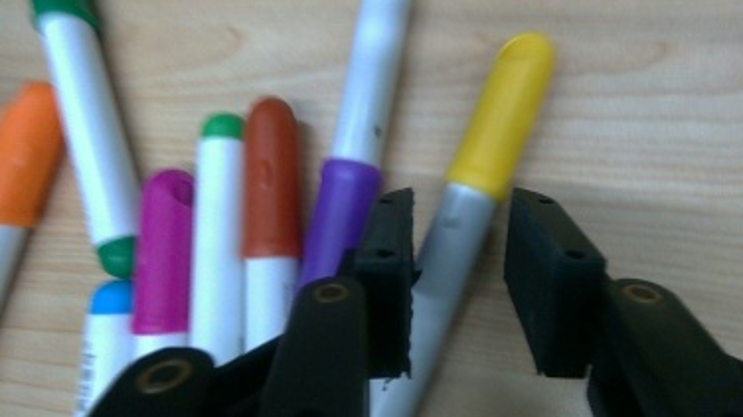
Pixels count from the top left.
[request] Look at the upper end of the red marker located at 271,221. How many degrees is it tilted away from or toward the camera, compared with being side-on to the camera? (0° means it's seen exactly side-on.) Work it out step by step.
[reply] Ends: upper 272,97; lower 270,347
Axis, lower to upper (right, down, forward): [-0.04, -0.98, 0.18]
Result: 10° away
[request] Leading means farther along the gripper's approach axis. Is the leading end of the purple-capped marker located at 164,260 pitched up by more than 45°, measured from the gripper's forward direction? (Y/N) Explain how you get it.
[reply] Ends: upper 169,169; lower 159,354
Axis, lower to upper (right, down, forward): [-0.03, -0.98, 0.18]
Fingers: [0.10, -0.31, 0.95]
Result: Y
